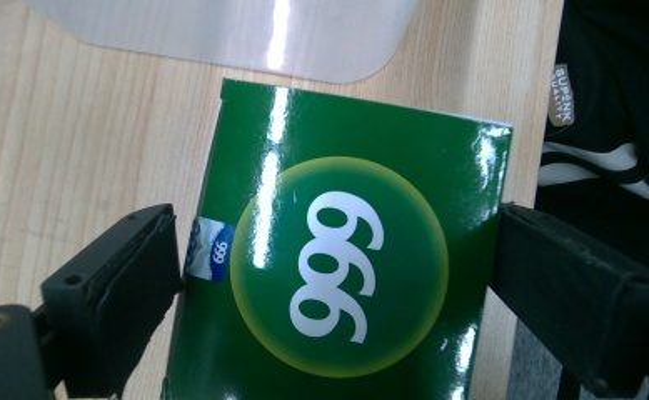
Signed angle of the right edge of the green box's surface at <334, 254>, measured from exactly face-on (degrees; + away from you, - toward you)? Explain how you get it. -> Normal (right, down, forward): (0.03, -0.03, -1.00)
Result: 3
